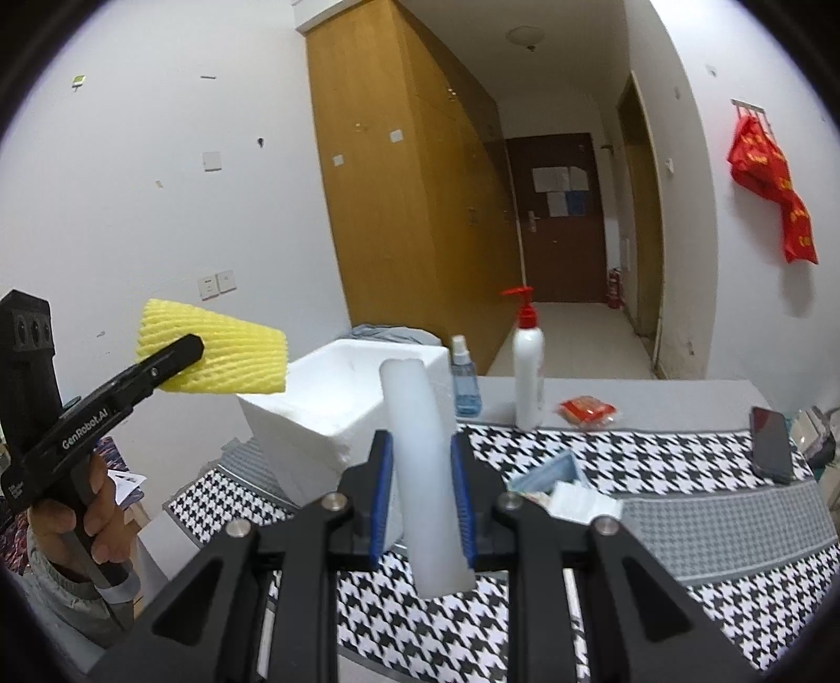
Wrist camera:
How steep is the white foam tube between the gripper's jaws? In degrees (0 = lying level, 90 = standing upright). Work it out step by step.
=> Ends: upper 404,356; lower 444,597
Axis, lower to upper (right, down, forward): x=-0.15, y=-0.81, z=0.56
Up: x=-0.17, y=-0.93, z=-0.33
Result: 37 degrees.
